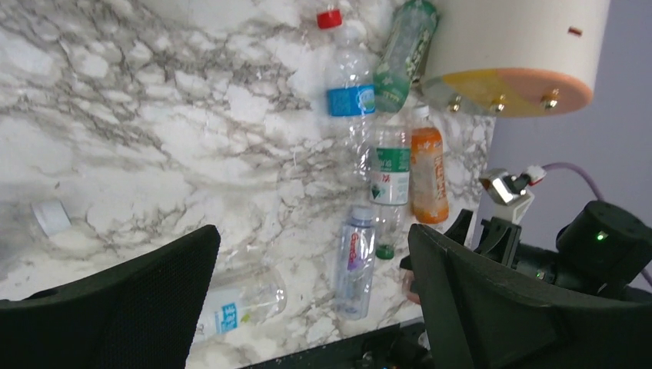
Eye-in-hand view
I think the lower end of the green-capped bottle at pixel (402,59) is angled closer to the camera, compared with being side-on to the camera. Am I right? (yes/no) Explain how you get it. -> Ends: lower (382,111); upper (424,0)
Axis, upper to lower (right, down, forward): x=-0.36, y=0.92, z=-0.15
Result: Yes.
